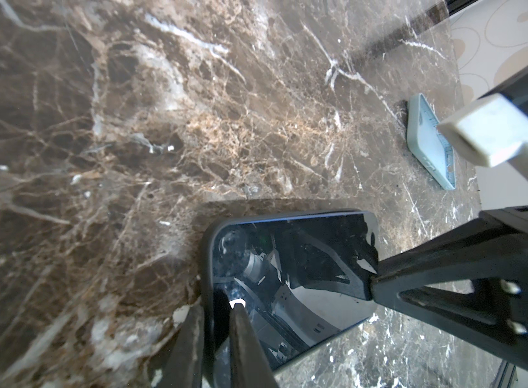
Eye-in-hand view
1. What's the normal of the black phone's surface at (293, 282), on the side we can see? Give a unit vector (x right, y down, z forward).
[0.69, -0.08, -0.72]
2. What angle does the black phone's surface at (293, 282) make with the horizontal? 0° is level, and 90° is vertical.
2°.
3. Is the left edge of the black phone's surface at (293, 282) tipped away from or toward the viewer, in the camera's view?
Toward the viewer.
